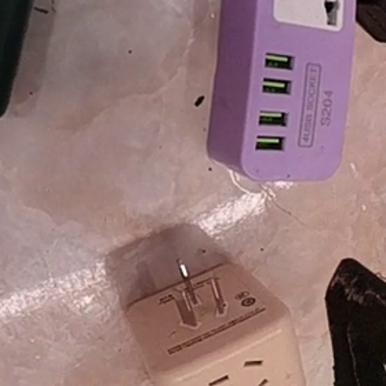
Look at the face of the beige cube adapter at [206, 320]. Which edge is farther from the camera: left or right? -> left
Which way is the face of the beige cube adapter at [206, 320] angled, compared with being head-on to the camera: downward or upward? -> up
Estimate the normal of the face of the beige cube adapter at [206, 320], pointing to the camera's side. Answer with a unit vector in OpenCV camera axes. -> x=-0.28, y=-0.87, z=-0.41
